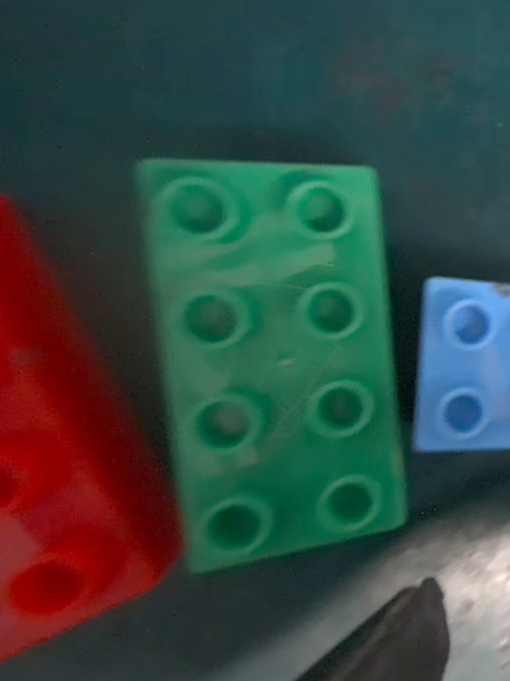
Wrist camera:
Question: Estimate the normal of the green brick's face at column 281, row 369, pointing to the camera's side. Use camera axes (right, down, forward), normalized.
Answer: x=-0.27, y=0.10, z=-0.96

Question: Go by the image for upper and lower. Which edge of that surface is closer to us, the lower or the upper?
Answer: the upper edge

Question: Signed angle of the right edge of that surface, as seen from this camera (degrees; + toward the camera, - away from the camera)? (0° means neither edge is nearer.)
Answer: 14

